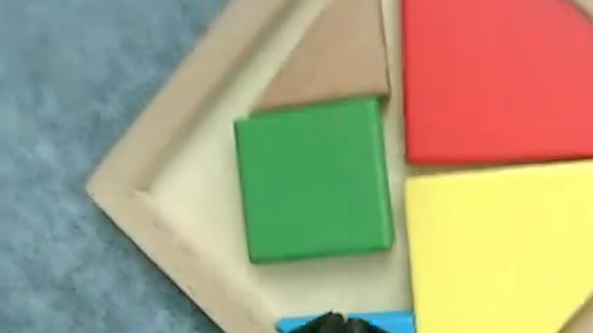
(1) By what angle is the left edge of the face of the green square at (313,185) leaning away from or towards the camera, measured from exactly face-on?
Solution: 16 degrees away from the camera
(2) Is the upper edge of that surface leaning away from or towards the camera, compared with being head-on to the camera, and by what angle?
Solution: 2 degrees away from the camera
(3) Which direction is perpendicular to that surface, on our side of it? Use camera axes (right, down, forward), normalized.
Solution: x=-0.30, y=-0.07, z=-0.95
